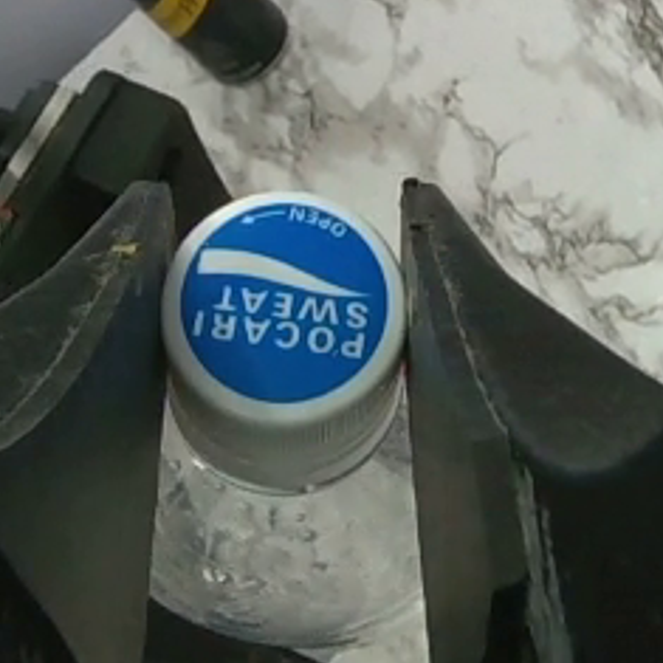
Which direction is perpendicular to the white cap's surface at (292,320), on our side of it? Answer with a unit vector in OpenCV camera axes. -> [0.08, -0.30, -0.95]
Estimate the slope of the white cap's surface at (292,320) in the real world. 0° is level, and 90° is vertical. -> 36 degrees
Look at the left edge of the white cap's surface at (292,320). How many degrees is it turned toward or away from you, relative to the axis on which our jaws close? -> toward me by 5 degrees
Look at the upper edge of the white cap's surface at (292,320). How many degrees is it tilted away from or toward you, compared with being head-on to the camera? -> away from me by 18 degrees
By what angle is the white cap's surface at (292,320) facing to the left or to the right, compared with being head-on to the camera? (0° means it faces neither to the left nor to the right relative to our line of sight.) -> to the right by 3 degrees
